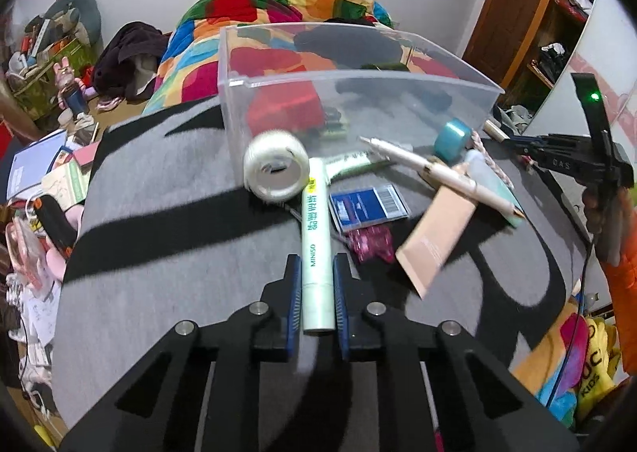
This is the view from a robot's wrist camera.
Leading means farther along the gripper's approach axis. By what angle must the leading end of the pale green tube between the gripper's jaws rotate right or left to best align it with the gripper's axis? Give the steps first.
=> Ends: upper (314, 157); lower (320, 331)
Axis, lower to upper (right, down, forward): (-0.03, -0.82, 0.57)
Fingers: (-0.01, -0.36, 0.93)
Result: turn it 2° right
